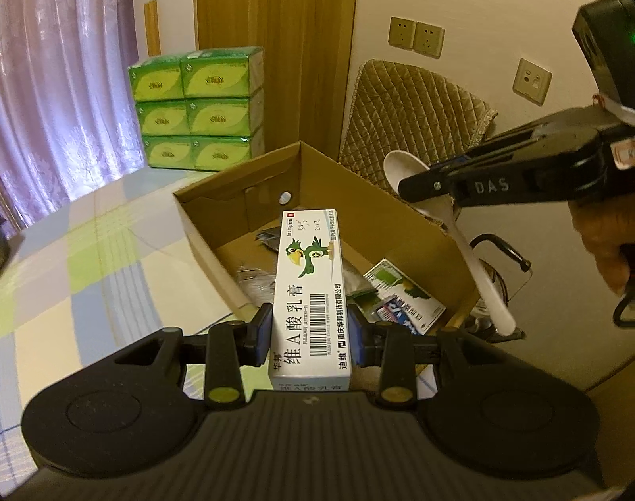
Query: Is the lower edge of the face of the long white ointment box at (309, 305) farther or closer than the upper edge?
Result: Closer.
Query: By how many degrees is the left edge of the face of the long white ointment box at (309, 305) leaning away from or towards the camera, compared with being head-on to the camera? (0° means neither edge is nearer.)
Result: 4 degrees away.
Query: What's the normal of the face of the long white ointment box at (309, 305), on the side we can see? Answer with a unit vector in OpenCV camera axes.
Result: (-0.03, -0.71, -0.70)
